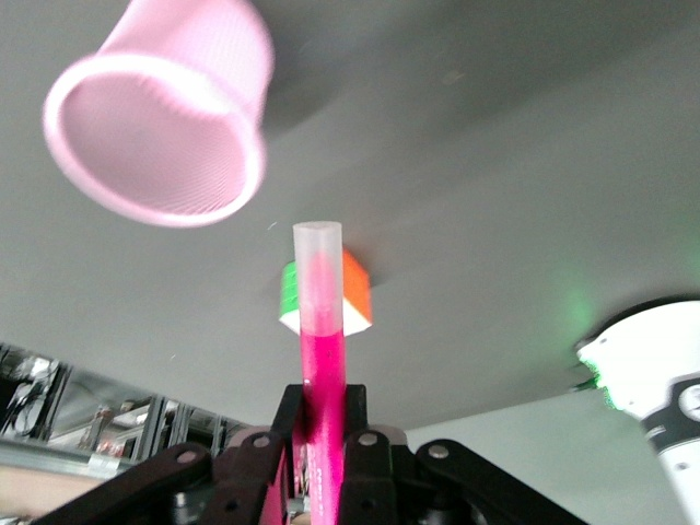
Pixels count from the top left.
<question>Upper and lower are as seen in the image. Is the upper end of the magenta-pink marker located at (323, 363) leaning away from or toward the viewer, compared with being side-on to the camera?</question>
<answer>Toward</answer>
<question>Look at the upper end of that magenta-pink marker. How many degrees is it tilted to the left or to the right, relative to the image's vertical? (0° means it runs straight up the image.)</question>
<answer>2 deg left</answer>
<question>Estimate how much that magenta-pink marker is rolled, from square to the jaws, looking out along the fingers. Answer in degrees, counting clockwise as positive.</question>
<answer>0</answer>
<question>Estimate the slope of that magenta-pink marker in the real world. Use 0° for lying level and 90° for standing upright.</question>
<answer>45 deg</answer>
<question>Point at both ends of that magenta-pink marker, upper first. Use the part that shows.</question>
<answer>(318, 222) and (329, 524)</answer>
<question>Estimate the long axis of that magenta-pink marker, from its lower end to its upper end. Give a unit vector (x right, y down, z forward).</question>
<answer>[-0.03, -0.99, -0.11]</answer>
